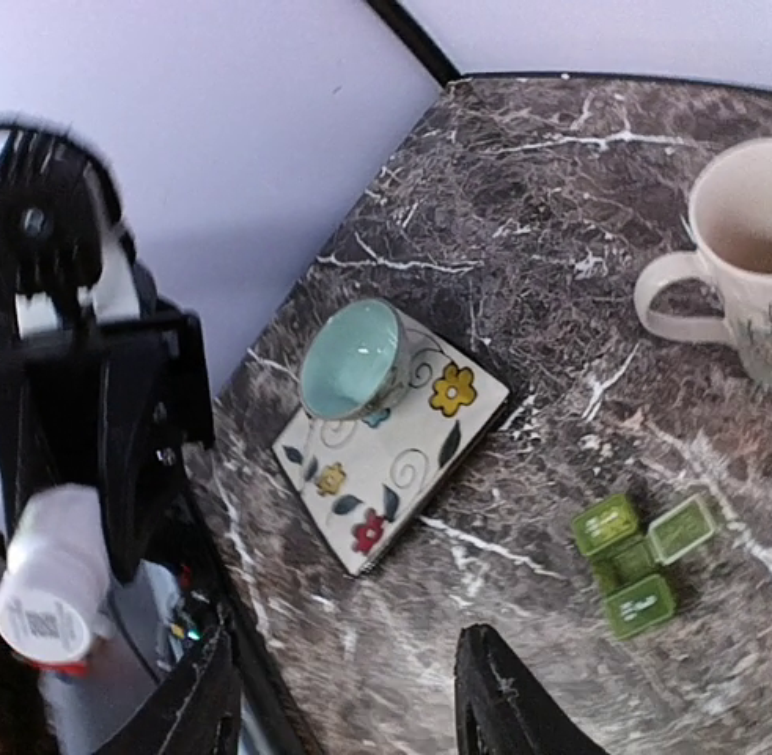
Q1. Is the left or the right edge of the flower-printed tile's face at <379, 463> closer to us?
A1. The right edge

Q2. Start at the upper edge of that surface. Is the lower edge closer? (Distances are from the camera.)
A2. Yep

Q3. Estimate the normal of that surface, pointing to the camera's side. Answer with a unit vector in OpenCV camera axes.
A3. x=-0.61, y=-0.46, z=-0.65

